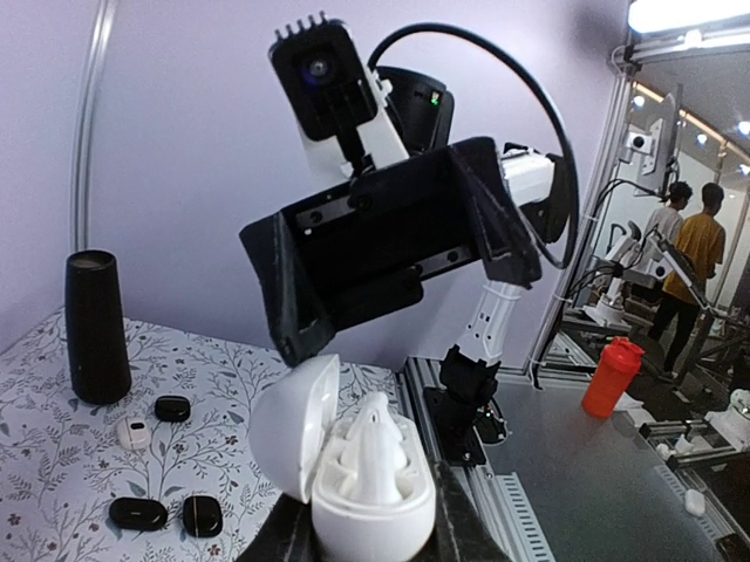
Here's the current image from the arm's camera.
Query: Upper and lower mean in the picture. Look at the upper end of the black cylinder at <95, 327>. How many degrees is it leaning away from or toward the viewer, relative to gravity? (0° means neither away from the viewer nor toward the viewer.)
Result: 3 deg away from the viewer.
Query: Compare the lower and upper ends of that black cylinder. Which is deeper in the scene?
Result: The lower end.
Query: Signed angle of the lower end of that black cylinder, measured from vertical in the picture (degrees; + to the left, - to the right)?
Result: -7
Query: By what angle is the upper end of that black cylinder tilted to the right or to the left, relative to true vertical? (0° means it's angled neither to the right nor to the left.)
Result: 1 deg to the left.
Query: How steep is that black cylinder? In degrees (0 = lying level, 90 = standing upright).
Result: 87 deg.
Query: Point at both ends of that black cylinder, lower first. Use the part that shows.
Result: <107, 404> and <89, 249>
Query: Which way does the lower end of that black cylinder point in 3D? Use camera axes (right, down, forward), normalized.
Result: x=-0.17, y=0.94, z=0.31
